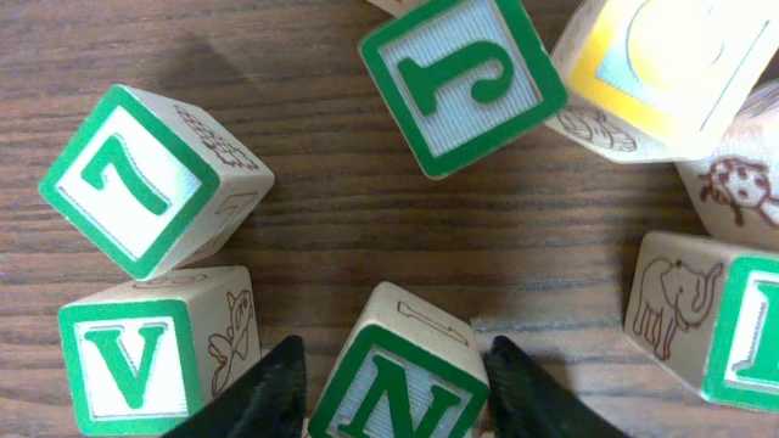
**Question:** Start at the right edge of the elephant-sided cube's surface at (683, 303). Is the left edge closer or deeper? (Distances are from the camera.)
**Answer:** Deeper.

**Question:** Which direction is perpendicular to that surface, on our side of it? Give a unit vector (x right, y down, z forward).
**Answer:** (-0.99, -0.14, 0.06)

